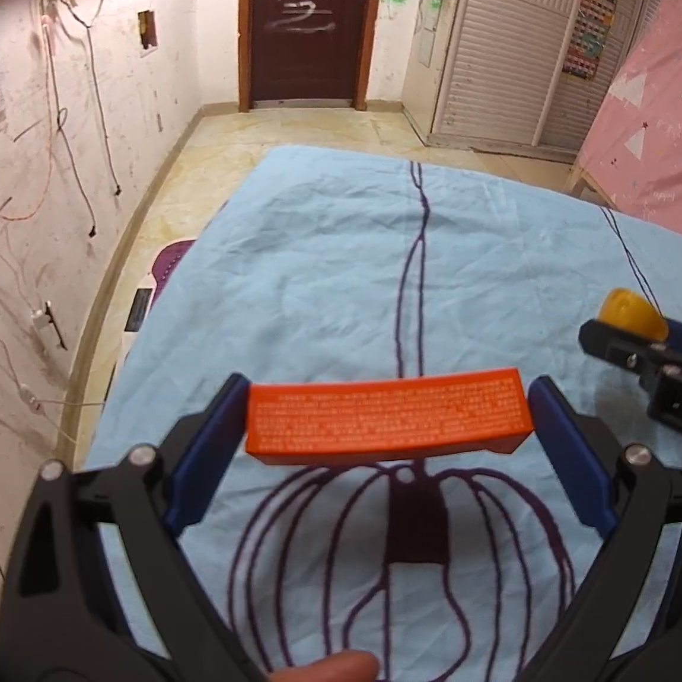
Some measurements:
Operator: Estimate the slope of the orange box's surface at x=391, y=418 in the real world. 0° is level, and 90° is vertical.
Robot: 8 degrees
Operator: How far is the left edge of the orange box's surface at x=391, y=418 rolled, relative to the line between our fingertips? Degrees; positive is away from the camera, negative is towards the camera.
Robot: -1
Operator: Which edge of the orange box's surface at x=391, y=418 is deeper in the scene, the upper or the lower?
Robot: upper
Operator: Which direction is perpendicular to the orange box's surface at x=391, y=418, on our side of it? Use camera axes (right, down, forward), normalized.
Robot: (-0.08, -0.50, -0.86)
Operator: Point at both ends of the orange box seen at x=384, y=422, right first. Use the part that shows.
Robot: x=531, y=400 and x=236, y=429
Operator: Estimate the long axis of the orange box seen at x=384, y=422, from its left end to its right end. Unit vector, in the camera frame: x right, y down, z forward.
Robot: (1.00, -0.08, -0.04)
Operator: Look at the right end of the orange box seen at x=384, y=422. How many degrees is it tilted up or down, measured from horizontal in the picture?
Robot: up by 6 degrees
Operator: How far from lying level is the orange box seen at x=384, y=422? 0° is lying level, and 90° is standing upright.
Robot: 7 degrees
